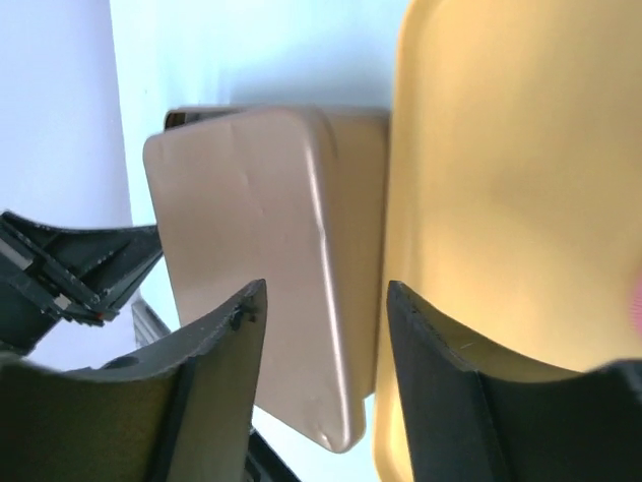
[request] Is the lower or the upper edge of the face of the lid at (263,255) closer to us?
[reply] the upper edge
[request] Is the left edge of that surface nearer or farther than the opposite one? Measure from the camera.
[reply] farther
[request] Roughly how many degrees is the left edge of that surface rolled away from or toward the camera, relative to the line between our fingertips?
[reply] away from the camera by 45°
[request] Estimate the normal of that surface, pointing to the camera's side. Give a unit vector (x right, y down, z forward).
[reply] x=-0.73, y=0.23, z=-0.64
